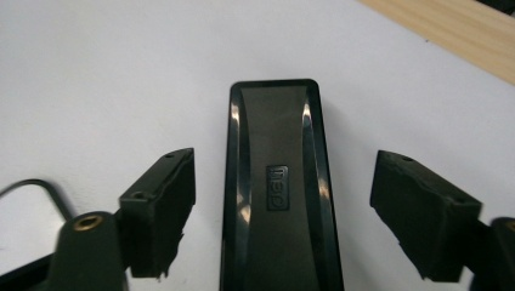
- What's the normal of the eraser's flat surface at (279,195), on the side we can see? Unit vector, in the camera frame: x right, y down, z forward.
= x=-0.07, y=-0.42, z=-0.90
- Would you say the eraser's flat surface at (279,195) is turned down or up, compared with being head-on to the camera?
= up
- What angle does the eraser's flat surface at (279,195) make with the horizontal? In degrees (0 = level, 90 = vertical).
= 0°
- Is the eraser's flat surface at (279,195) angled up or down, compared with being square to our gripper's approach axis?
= up
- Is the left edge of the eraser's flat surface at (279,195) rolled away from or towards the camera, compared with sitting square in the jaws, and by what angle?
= away from the camera by 5°
